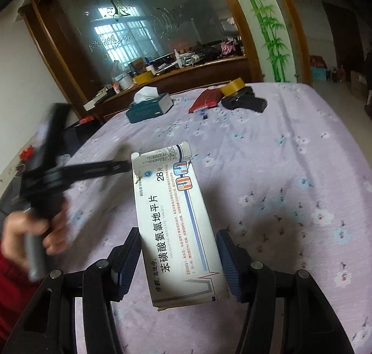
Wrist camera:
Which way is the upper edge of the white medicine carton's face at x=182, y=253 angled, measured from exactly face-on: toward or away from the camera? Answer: Away
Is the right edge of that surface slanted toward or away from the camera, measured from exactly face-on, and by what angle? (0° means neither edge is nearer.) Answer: 3 degrees toward
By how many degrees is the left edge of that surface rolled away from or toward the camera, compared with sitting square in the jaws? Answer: 4 degrees away
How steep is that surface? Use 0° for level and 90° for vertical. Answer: 21 degrees
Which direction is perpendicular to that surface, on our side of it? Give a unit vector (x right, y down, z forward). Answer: [-0.03, -0.57, -0.82]
